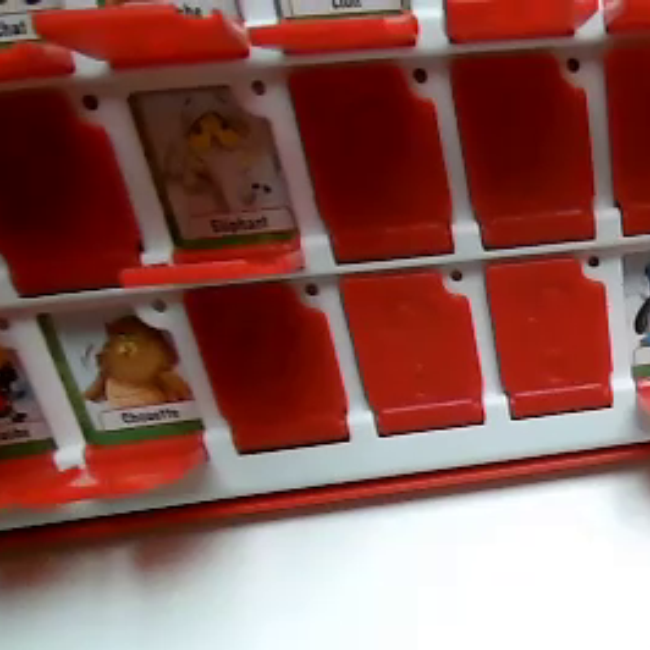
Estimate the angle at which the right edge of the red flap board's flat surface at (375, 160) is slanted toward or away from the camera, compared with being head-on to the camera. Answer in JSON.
{"direction": "toward", "degrees": 6}
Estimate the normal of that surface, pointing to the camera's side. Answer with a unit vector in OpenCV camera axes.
[-0.16, 0.22, -0.96]
